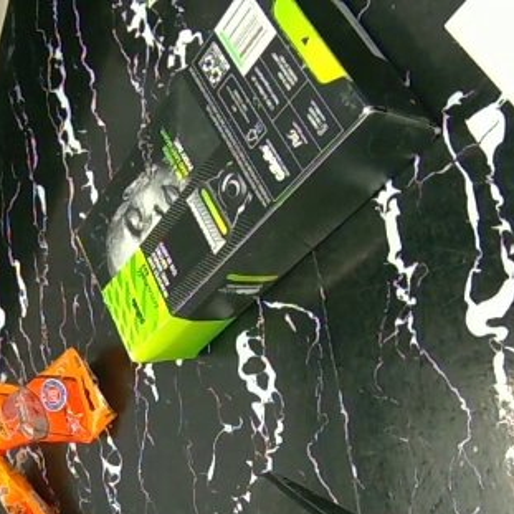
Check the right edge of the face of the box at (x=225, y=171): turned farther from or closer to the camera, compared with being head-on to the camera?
Closer

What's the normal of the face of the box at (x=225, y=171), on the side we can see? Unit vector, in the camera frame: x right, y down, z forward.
x=-0.65, y=-0.05, z=-0.76

